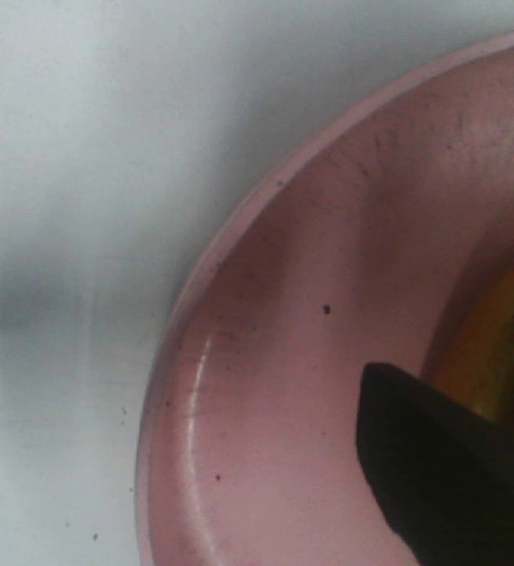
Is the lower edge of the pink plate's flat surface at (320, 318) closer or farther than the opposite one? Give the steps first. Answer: Normal (right, down, forward): (0.29, 0.32, -0.90)
Result: Farther.
